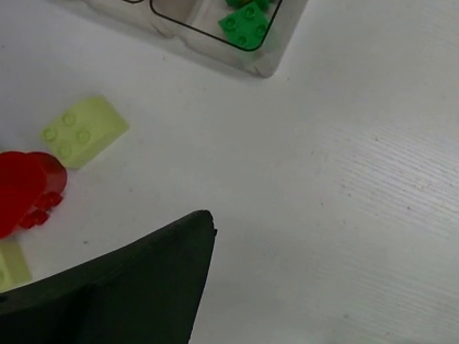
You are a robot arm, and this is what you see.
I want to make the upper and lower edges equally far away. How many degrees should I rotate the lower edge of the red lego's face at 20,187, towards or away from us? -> Turn it 2 degrees towards us
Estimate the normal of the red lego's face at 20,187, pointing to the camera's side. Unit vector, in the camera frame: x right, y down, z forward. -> x=-0.01, y=0.01, z=-1.00
